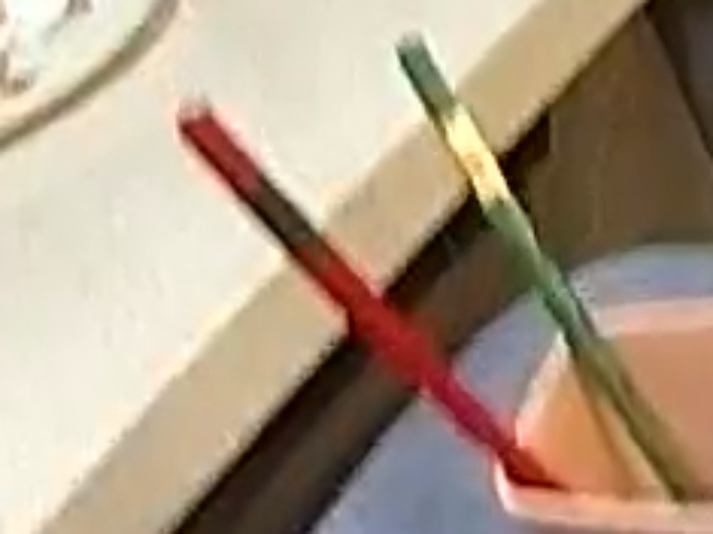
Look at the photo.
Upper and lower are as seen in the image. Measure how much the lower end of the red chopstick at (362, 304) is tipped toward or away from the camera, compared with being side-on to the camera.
17 deg away from the camera
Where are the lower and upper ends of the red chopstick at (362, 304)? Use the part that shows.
(553, 493) and (180, 107)
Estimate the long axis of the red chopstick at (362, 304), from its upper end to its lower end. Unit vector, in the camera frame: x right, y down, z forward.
(0.67, 0.69, 0.27)
